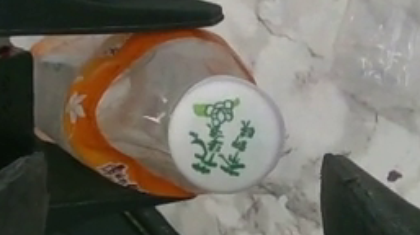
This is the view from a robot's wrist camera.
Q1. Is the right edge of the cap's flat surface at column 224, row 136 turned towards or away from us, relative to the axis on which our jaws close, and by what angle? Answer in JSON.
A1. {"direction": "towards", "degrees": 7}

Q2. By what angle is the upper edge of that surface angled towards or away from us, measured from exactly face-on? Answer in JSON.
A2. {"direction": "towards", "degrees": 8}

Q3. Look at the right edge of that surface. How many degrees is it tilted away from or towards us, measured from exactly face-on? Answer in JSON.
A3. {"direction": "towards", "degrees": 6}

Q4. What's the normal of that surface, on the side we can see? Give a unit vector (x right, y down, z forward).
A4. [-0.13, 0.11, -0.99]

